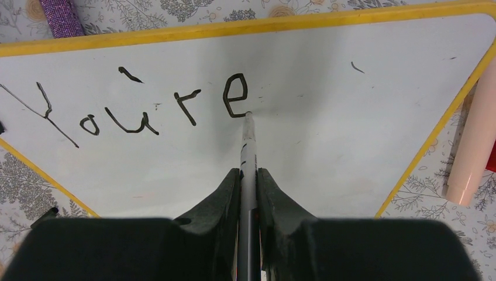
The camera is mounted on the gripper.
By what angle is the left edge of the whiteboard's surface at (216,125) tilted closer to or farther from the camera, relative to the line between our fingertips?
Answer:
1 degree closer.
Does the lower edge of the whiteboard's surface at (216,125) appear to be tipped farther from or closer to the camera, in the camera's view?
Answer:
Farther.
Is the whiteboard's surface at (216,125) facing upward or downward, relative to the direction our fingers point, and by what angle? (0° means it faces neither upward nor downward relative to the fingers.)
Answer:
0 degrees.
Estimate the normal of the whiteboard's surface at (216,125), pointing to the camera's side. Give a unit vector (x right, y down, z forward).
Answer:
x=0.01, y=0.76, z=-0.65
